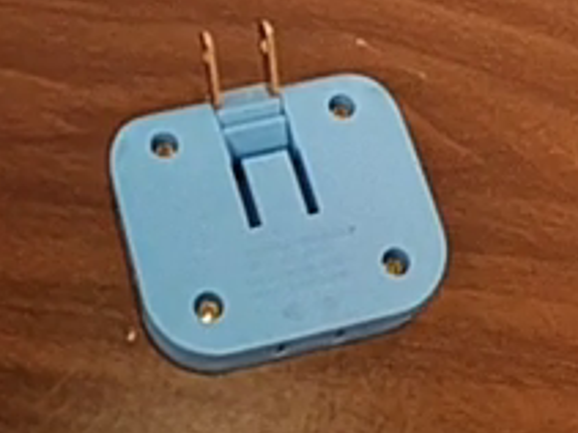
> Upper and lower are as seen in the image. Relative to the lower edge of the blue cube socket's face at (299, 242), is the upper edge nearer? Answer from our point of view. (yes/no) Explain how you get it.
Normal (right, down, forward): (0.13, -0.37, -0.92)
Result: No.
